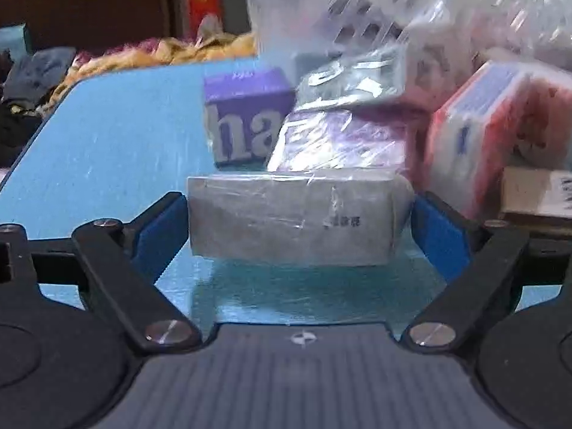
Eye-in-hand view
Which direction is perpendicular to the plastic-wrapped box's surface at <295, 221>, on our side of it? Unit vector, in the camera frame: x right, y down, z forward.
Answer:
[-0.21, 0.22, -0.95]
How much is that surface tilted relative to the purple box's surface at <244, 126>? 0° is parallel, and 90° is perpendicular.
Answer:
28°
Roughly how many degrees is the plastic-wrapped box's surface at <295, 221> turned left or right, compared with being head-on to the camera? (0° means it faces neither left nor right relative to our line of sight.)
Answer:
left by 11°
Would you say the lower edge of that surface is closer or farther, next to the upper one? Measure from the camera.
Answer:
farther
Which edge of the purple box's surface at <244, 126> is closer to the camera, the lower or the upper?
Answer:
upper
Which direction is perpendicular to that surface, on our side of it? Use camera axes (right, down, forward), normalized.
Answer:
[0.12, 0.55, -0.83]
